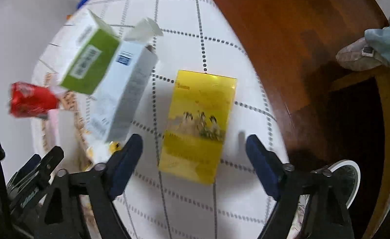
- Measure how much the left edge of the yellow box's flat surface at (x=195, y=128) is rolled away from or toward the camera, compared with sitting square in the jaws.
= 12° away.
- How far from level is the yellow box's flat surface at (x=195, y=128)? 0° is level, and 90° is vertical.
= 1°.
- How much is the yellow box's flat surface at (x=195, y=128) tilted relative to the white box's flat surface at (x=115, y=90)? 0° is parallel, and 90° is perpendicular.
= 3°.
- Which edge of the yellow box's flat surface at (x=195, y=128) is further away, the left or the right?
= Left.
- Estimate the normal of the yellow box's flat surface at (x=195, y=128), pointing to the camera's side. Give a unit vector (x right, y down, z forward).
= x=-0.19, y=0.01, z=-0.98
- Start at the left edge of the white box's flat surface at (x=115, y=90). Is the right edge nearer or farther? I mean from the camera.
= Nearer.
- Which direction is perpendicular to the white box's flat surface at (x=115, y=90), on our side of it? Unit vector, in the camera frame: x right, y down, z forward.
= x=-0.15, y=0.01, z=-0.99
